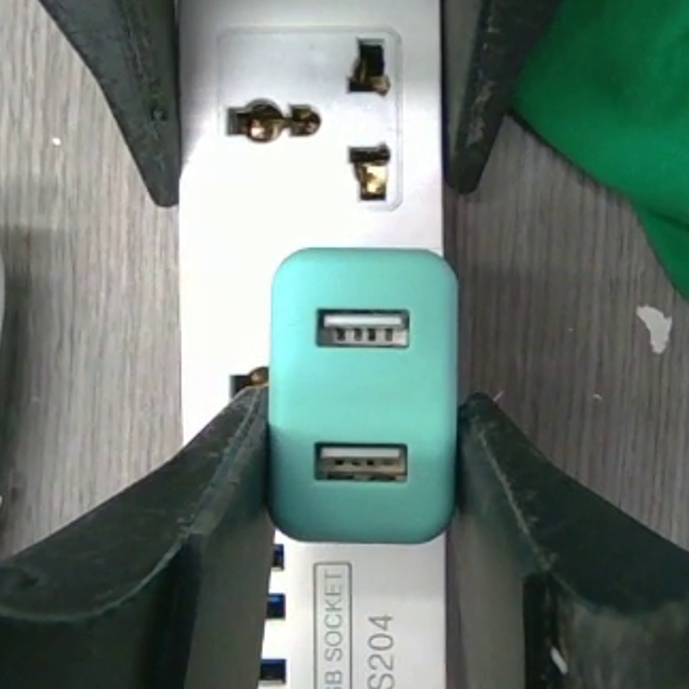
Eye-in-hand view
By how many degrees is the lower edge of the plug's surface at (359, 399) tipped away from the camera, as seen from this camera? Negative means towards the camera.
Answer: 4
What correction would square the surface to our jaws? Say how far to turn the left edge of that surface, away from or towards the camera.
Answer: 0°
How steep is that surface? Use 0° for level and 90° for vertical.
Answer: 4°
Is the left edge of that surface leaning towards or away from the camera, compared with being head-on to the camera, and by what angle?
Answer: Away from the camera by 1°
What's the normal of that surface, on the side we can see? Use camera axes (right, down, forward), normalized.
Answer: [-0.04, 0.00, -1.00]
